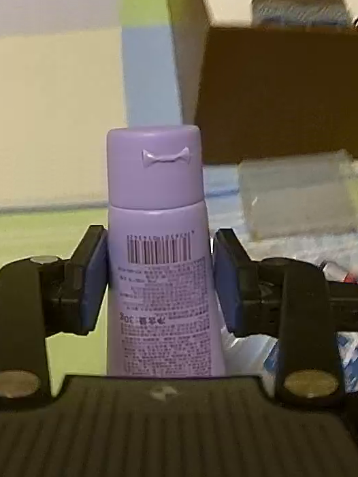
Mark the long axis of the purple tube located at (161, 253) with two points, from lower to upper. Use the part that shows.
(171, 380) and (152, 126)

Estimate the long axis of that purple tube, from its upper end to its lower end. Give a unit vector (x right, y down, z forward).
(0.08, 0.99, -0.09)

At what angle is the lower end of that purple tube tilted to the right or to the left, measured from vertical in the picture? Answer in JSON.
{"direction": "right", "degrees": 4}

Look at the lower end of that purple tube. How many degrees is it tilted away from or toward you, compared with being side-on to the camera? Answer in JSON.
{"direction": "toward", "degrees": 4}

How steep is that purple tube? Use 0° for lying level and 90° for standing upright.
22°

